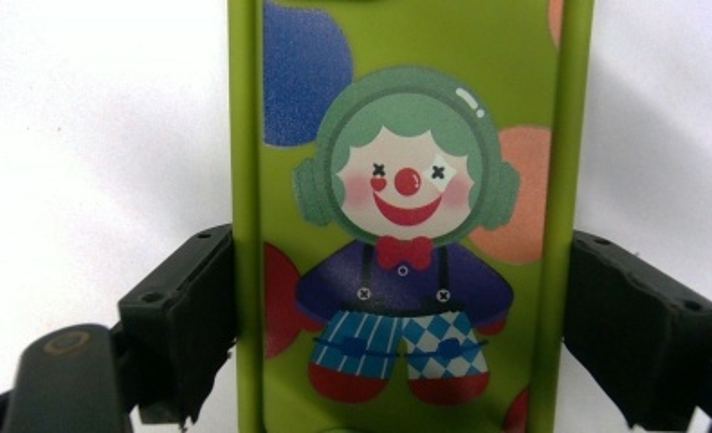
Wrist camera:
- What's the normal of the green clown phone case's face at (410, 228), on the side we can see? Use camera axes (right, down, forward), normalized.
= x=-0.01, y=0.14, z=-0.99
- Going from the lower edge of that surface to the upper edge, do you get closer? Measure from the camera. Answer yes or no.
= yes
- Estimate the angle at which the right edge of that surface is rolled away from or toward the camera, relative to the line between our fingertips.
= toward by 1 degree
